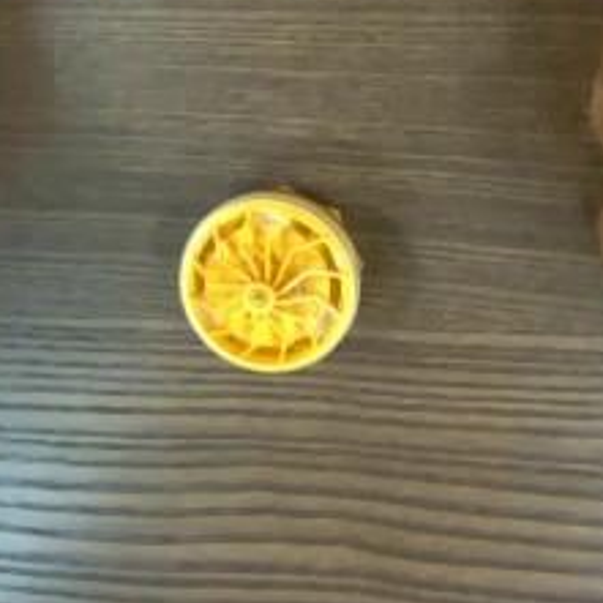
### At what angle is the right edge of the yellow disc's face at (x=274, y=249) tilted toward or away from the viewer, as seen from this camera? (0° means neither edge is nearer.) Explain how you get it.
Normal (right, down, forward): [-0.13, 0.26, -0.96]
Result: toward by 10 deg

